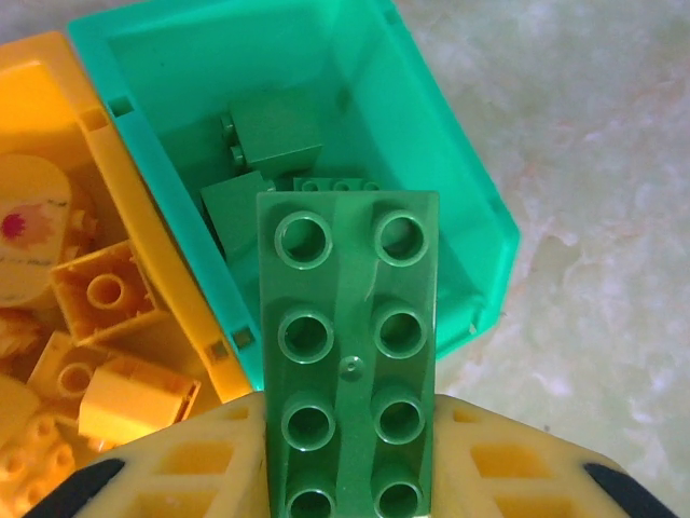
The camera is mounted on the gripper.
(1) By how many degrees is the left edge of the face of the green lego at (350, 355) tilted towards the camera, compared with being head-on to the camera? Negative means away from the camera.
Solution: 5
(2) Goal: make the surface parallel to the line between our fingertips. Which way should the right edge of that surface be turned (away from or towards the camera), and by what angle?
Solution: Turn it towards the camera by 5°.
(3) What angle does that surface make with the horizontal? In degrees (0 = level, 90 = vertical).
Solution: 16°.
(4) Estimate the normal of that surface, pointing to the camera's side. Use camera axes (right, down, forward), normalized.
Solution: [0.07, 0.07, -1.00]
